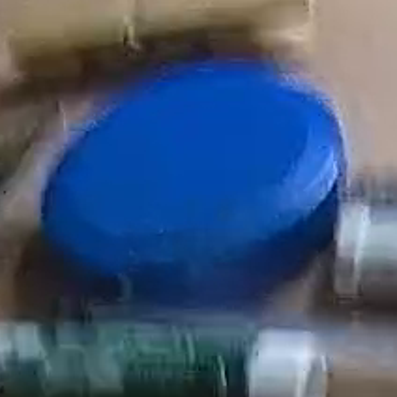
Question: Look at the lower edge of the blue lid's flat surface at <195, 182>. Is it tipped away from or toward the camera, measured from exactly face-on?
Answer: Toward

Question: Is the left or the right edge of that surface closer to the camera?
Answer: Right

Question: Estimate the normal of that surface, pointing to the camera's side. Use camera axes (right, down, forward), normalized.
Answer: x=-0.16, y=-0.73, z=-0.66

